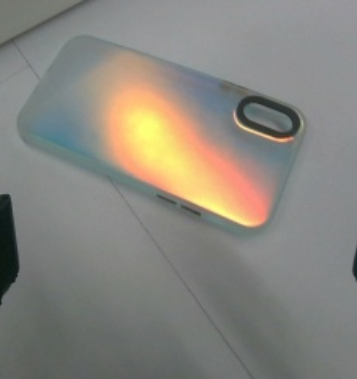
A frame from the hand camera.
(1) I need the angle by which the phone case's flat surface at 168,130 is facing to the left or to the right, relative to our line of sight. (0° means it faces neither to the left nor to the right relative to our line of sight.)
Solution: to the left by 2 deg
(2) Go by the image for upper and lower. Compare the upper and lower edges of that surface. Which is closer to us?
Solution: the lower edge
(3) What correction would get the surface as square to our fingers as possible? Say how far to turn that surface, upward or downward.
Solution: turn it downward by 36 deg
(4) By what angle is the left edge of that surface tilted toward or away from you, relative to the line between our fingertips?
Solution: away from me by 5 deg
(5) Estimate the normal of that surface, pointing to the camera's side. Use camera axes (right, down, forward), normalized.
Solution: x=-0.01, y=-0.32, z=-0.95
